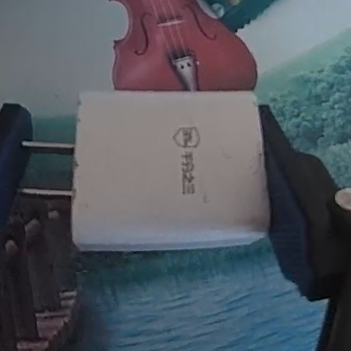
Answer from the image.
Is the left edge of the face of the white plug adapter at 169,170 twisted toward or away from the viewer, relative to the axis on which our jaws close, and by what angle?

0 deg

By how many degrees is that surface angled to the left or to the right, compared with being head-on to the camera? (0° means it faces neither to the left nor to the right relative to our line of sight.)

right by 5 deg

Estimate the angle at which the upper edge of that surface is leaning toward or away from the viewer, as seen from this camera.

away by 15 deg

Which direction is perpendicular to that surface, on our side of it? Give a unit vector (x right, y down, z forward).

[0.09, -0.25, -0.96]

